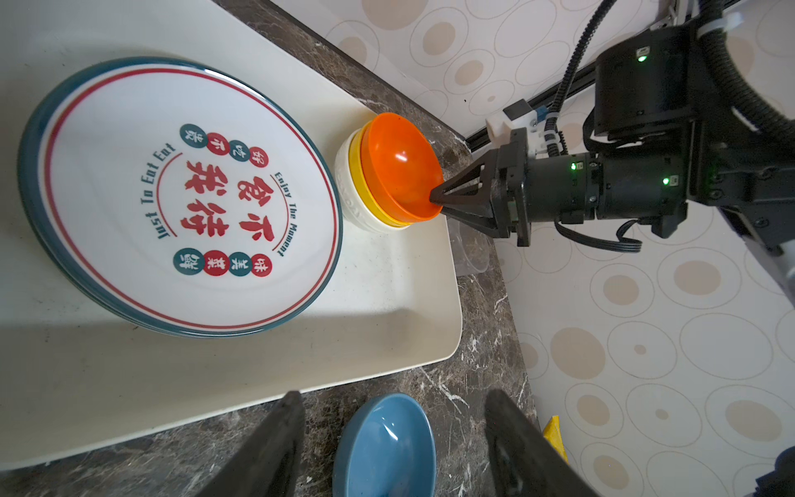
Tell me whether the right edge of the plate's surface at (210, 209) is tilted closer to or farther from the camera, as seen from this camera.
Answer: Farther
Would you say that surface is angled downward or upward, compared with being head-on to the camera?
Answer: Up
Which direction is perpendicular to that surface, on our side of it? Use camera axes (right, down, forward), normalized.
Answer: (0.74, -0.28, -0.61)
